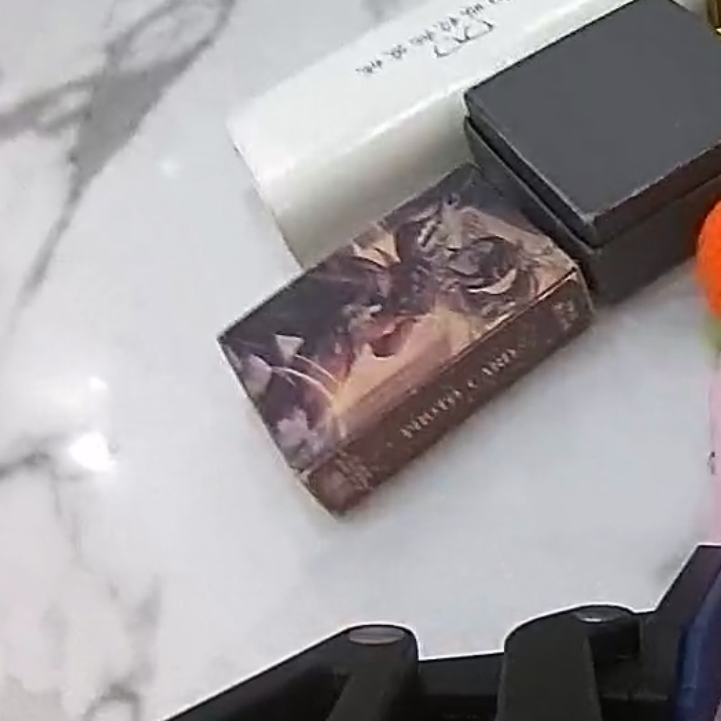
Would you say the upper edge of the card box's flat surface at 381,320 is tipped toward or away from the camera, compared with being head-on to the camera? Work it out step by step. Normal (right, down, forward): x=-0.36, y=-0.53, z=-0.76
Result: Away from the camera.
